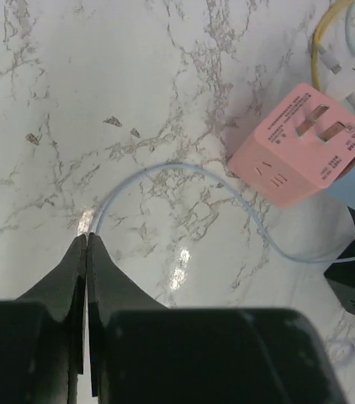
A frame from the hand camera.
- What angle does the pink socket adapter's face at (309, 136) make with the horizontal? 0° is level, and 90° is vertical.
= 32°.
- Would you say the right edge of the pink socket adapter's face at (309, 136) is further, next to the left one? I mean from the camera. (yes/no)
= Yes.
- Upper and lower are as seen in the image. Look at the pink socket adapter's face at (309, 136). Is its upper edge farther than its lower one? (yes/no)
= Yes.
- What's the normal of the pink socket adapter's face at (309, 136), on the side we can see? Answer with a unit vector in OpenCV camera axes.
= (0.15, -0.25, -0.96)
